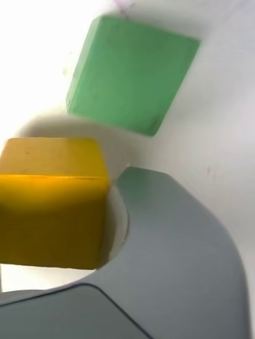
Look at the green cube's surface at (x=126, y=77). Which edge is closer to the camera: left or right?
Left
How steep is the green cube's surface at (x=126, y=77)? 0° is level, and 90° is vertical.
3°
